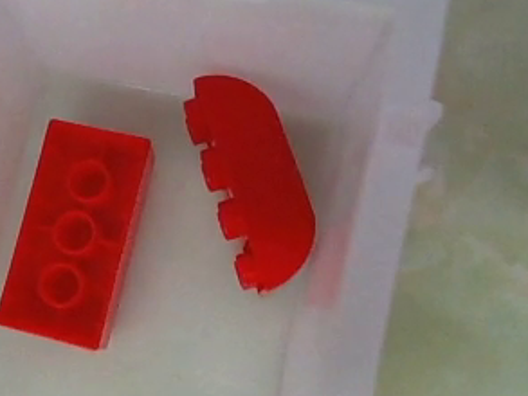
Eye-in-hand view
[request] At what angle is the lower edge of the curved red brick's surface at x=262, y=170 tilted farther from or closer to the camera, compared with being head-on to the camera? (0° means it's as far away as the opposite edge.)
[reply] 15° closer.
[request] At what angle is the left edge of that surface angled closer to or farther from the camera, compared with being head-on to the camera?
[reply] 3° closer.
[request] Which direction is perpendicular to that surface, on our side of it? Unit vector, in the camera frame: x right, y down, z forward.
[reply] x=0.06, y=-0.21, z=-0.97
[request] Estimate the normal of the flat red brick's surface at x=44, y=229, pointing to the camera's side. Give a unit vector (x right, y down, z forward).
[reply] x=0.12, y=-0.15, z=-0.98
